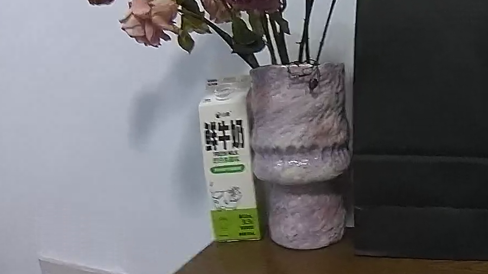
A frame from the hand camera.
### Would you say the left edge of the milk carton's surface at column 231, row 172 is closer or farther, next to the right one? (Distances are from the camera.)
Farther.

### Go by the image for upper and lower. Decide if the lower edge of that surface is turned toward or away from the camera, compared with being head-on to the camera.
Away.

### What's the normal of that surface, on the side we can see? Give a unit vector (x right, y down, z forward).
[-0.25, 0.12, -0.96]

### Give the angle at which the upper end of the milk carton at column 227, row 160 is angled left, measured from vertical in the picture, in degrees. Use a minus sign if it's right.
6

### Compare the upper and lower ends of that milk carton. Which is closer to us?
Upper.

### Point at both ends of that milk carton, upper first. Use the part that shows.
column 221, row 78 and column 239, row 241

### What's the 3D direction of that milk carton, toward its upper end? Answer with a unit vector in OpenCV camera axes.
[-0.10, -0.99, -0.09]

